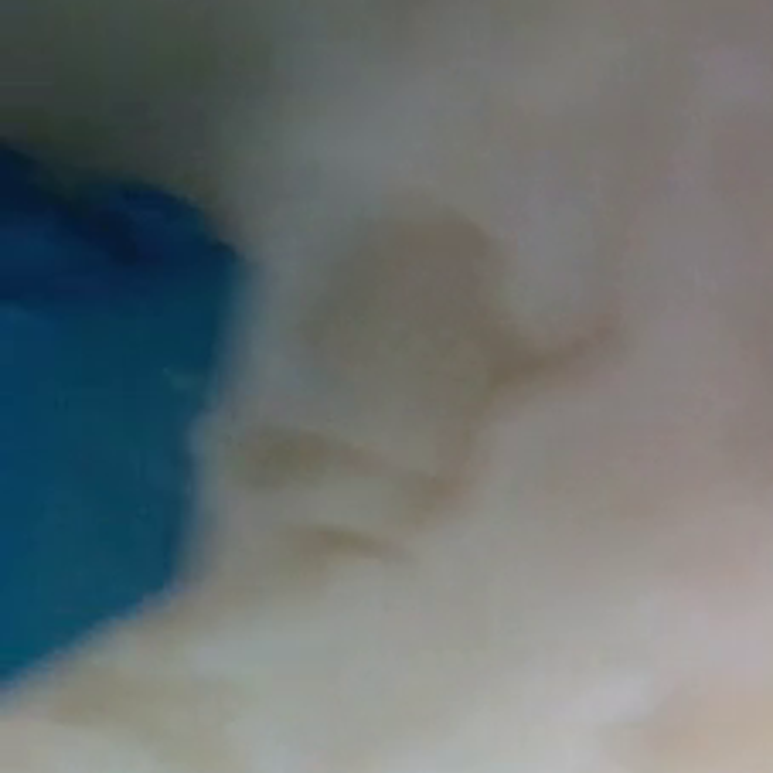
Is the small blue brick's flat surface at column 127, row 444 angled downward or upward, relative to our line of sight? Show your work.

Normal (right, down, forward): x=0.90, y=0.23, z=-0.37
Result: Down

